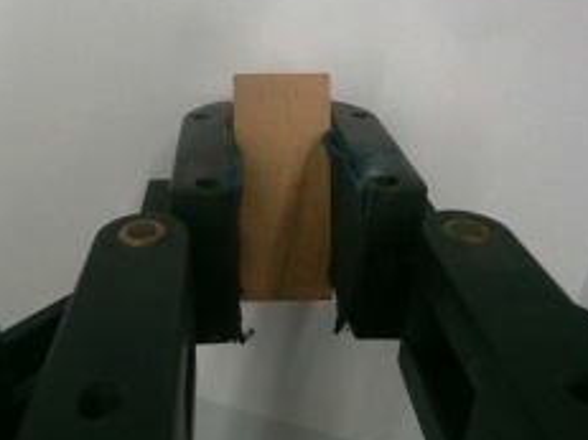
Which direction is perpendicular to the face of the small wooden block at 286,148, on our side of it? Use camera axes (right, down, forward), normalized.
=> (0.05, 0.05, -1.00)
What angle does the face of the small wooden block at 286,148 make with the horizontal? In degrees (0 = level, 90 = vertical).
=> 3 degrees
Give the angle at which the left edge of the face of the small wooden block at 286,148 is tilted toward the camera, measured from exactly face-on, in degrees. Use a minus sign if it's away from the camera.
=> 2
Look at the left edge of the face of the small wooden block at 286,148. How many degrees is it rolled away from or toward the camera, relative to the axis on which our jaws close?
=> away by 2 degrees
